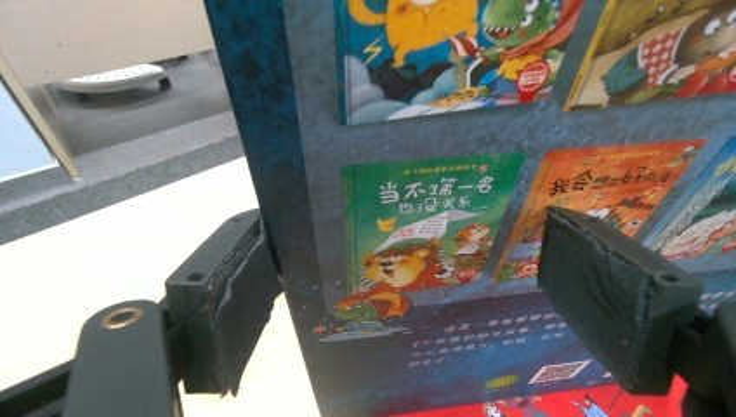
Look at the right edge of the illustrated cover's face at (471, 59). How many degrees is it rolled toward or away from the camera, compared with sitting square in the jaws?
8° away
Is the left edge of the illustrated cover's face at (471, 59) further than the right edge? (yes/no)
no
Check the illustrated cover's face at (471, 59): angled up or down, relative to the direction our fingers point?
down
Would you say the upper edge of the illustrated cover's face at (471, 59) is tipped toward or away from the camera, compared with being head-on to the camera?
toward
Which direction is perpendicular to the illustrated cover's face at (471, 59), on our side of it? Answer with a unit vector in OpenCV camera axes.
[0.14, 0.69, -0.71]
